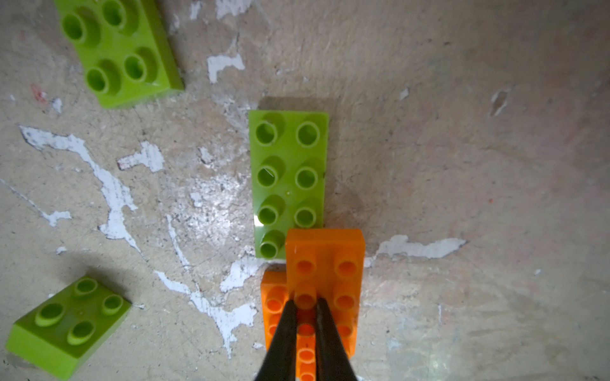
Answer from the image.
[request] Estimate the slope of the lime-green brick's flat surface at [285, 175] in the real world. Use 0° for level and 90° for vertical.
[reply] 1 degree
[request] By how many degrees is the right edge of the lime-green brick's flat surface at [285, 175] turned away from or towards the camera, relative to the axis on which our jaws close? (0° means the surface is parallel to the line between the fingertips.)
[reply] 4 degrees towards
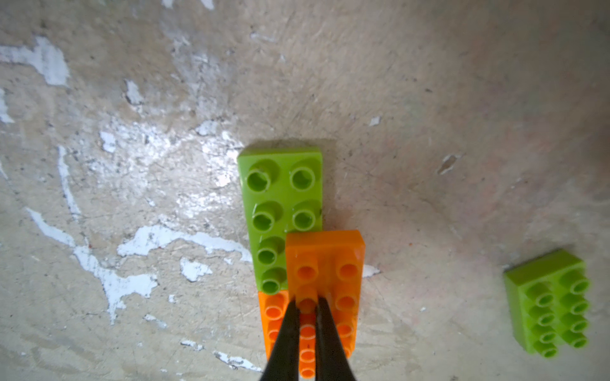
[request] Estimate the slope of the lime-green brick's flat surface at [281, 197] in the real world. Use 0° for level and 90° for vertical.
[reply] 3 degrees
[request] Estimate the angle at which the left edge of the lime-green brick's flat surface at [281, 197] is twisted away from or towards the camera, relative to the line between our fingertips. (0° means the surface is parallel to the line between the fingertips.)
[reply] 4 degrees towards
